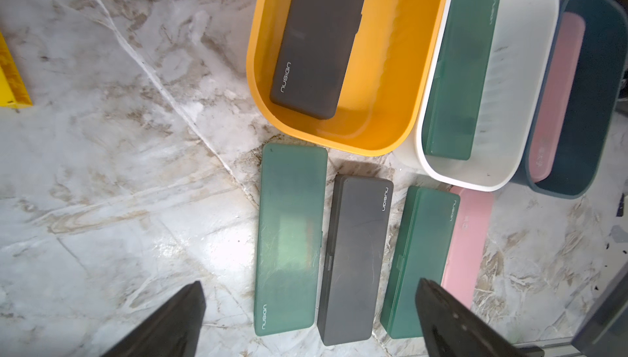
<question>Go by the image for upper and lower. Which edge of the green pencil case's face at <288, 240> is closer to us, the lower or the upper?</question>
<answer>upper</answer>
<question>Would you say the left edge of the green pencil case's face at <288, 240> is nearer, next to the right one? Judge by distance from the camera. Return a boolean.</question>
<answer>true</answer>
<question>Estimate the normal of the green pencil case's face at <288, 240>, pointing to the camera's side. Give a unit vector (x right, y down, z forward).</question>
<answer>(0.30, 0.16, -0.94)</answer>
